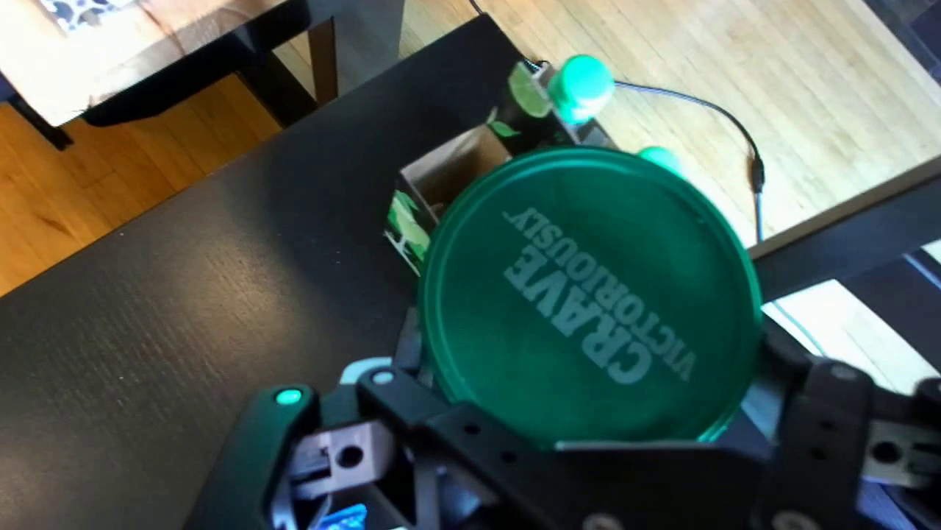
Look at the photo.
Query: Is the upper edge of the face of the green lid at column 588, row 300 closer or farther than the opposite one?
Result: farther
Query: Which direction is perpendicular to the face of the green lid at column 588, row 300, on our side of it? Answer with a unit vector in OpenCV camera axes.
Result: x=0.01, y=-0.36, z=-0.93
